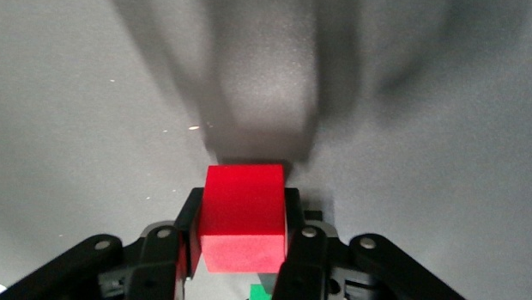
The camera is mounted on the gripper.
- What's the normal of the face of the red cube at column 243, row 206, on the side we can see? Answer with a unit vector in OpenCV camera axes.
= [0.02, -0.66, -0.75]
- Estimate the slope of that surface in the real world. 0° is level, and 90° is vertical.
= 88°.
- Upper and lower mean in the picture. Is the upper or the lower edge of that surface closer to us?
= The lower edge.
